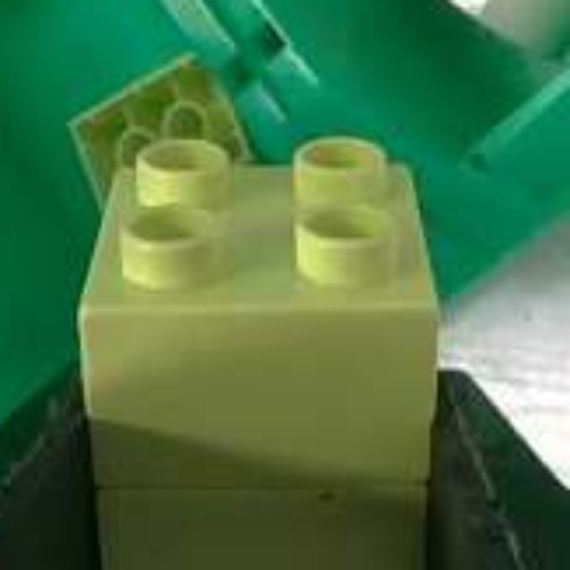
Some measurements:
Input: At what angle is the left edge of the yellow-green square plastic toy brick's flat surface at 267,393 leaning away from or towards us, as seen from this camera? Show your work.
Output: Normal (right, down, forward): (0.00, 0.49, -0.87)
Result: Away from us by 1°
